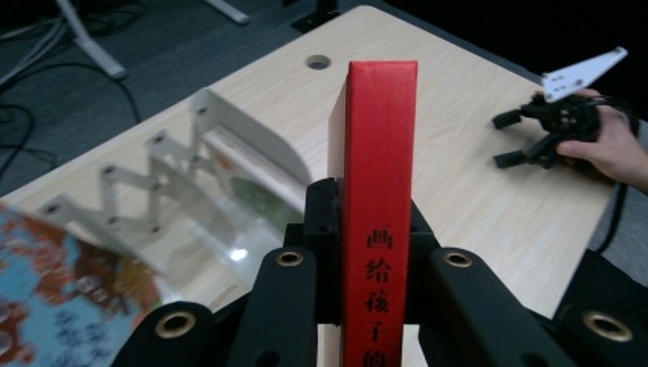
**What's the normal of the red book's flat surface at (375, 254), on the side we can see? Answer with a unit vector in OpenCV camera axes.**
[0.02, 0.15, -0.99]

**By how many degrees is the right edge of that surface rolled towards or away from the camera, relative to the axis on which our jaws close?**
Away from the camera by 1 deg.

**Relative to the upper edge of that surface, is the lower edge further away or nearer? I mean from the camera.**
Further away.

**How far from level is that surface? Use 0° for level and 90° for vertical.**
44 deg.

